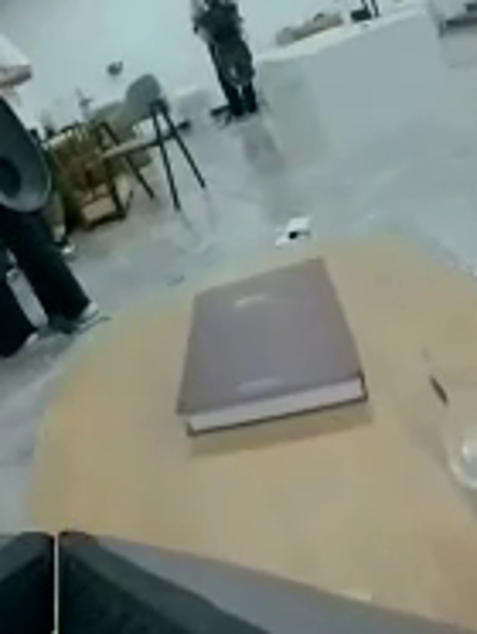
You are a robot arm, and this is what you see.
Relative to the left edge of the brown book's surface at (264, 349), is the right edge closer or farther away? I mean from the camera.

Closer.

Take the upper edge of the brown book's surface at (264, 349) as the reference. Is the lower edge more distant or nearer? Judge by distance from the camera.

Nearer.

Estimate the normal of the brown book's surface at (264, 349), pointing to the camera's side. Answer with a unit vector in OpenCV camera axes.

(-0.30, -0.83, -0.48)

